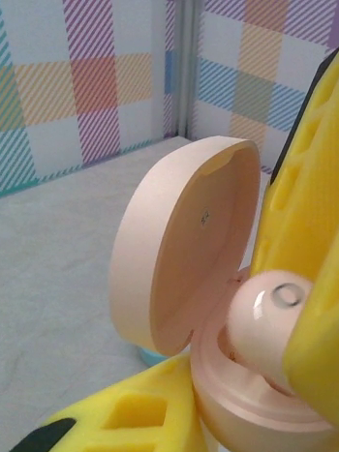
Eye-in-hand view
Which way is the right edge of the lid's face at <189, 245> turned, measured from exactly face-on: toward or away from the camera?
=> Away from the camera.
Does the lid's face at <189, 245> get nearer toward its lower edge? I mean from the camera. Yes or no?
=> No.
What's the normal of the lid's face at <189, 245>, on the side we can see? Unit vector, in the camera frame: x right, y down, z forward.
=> [0.90, 0.19, -0.39]
